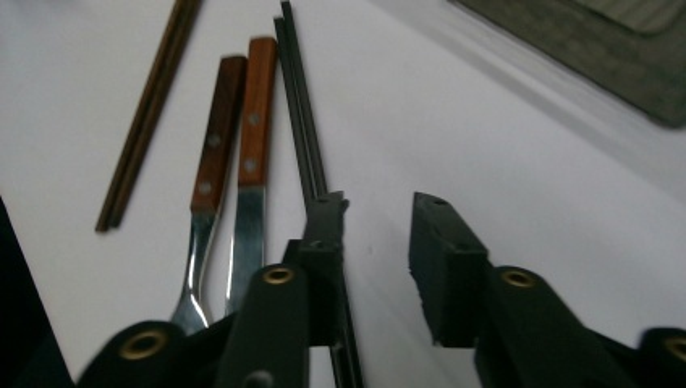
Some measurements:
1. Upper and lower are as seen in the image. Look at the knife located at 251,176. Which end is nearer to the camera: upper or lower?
lower
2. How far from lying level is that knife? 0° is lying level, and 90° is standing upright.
4°
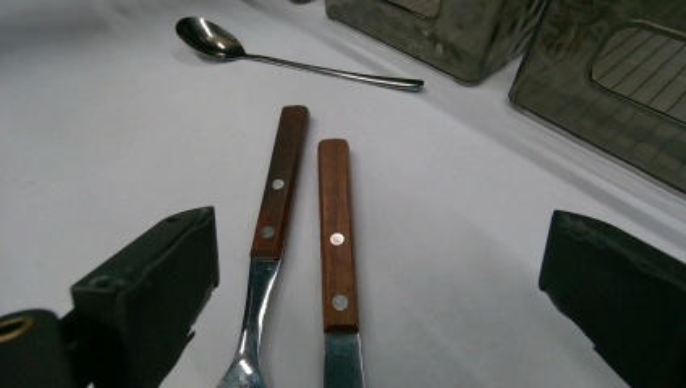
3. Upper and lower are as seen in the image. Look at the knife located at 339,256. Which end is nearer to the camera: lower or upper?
lower
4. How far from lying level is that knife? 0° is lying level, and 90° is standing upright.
3°
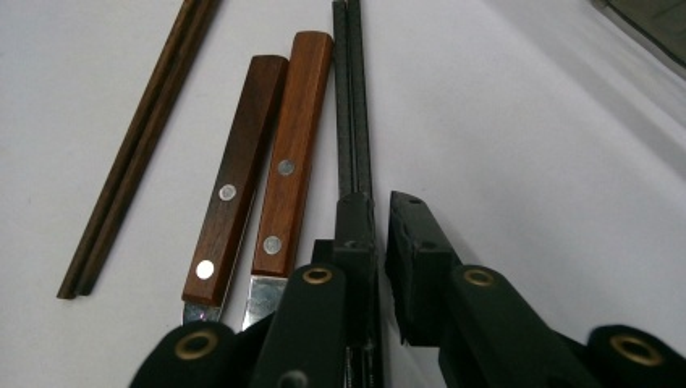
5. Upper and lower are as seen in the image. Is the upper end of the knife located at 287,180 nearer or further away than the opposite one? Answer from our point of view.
further away
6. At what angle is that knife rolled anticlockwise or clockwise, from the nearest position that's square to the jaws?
8° clockwise
